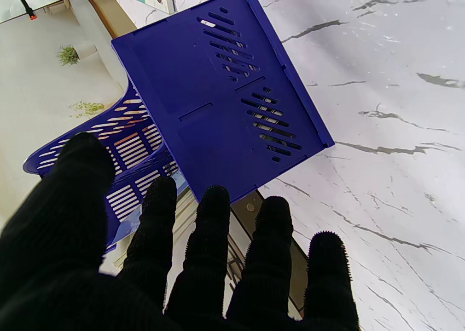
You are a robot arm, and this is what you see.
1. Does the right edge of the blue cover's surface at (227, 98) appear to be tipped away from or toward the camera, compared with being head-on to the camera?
Away
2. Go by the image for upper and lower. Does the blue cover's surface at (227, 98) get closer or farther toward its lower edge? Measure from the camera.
Closer
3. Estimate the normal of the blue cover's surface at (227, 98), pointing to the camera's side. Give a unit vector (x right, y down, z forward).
(0.27, -0.11, -0.96)
